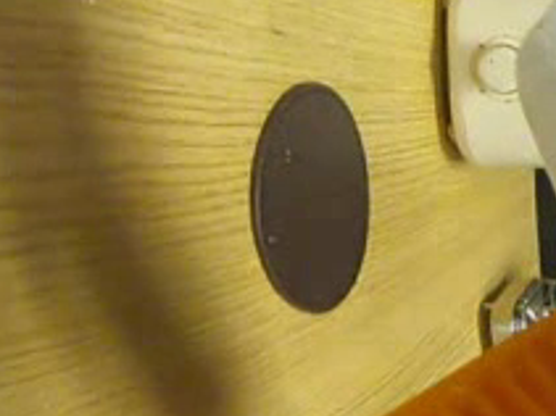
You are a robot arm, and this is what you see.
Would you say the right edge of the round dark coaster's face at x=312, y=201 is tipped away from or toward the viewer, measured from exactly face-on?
away
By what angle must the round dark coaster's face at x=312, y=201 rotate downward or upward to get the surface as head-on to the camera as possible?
turn it up by 5 deg
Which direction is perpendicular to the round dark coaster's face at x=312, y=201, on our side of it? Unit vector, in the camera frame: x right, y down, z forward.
(0.86, 0.05, -0.51)
